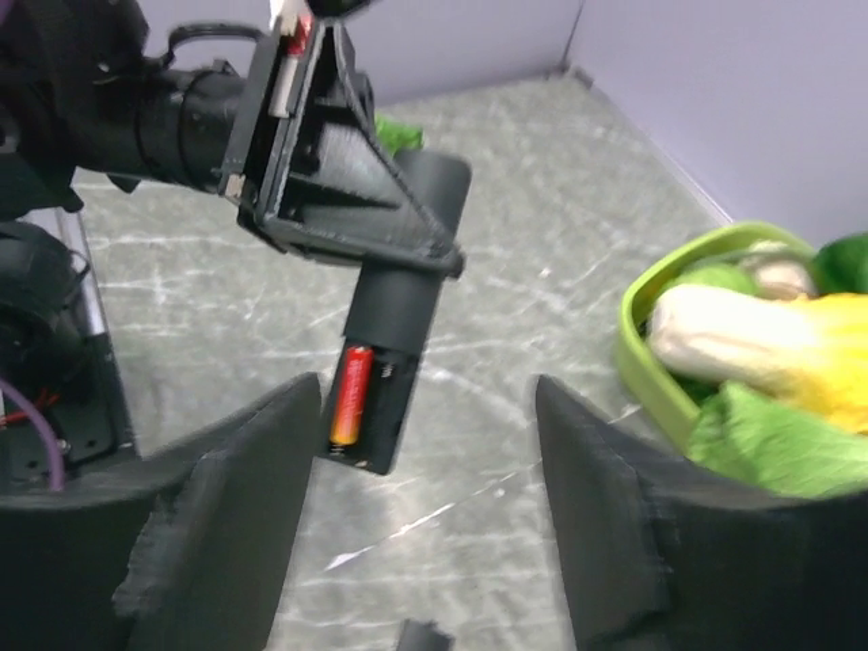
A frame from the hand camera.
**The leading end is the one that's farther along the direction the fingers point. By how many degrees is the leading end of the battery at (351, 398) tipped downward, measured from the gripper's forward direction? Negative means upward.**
-40

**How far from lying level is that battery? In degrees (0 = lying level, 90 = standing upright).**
35°

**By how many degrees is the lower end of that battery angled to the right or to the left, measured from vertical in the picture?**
10° left

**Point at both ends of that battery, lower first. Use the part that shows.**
(342, 452) and (360, 346)

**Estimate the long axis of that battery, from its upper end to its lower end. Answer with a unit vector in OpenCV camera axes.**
x=-0.17, y=0.98, z=0.01

